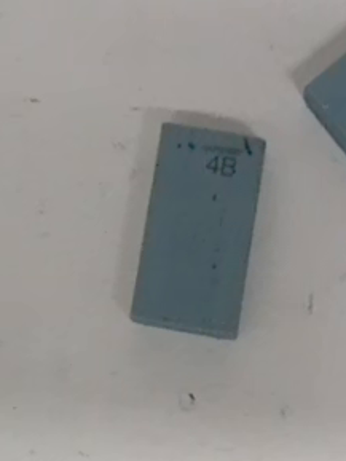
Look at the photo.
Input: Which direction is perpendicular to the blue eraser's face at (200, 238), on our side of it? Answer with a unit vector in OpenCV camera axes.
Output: [-0.09, -0.23, -0.97]
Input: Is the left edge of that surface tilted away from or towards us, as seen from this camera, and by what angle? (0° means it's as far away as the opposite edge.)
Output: away by 4°
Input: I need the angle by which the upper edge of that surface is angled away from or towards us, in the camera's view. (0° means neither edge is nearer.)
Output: away by 13°
